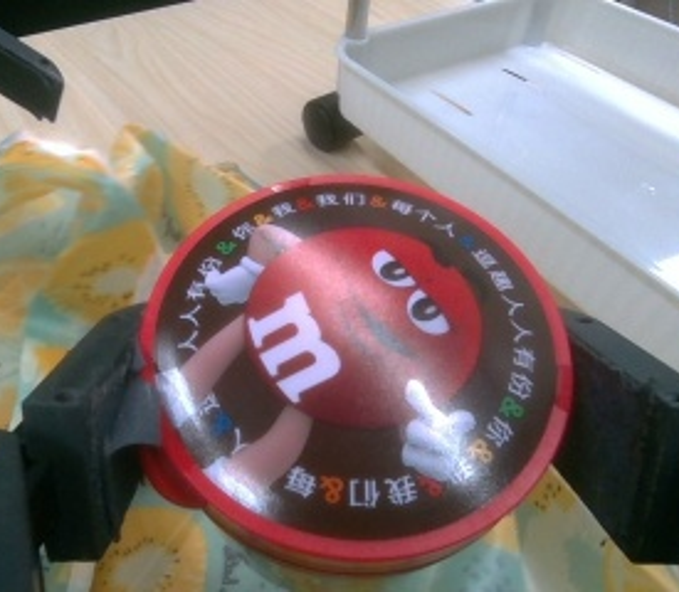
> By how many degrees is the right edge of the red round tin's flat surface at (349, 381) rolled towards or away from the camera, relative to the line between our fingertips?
1° towards
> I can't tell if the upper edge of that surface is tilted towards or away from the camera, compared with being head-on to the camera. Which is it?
Away
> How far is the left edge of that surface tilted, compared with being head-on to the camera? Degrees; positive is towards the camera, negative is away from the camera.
6
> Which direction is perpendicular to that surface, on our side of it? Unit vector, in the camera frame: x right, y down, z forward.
x=0.07, y=-0.52, z=-0.85
